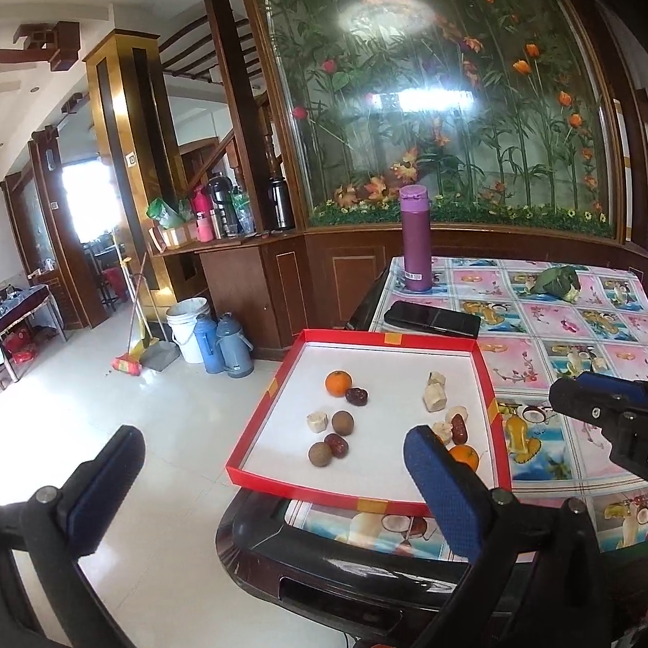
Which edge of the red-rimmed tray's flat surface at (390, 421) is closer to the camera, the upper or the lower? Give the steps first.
Normal (right, down, forward): (-0.07, -0.87, -0.48)
Result: Lower

